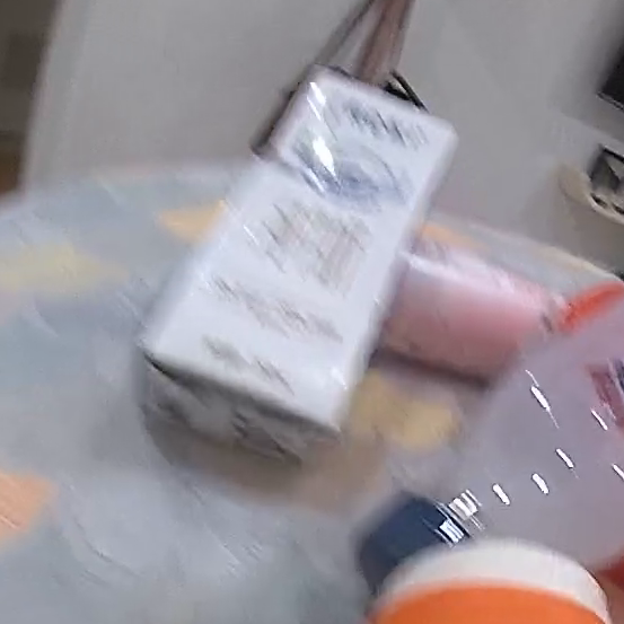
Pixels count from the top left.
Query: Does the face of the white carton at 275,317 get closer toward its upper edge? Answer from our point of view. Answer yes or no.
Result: no
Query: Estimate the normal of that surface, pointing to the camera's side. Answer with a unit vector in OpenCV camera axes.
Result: (0.25, -0.60, -0.76)
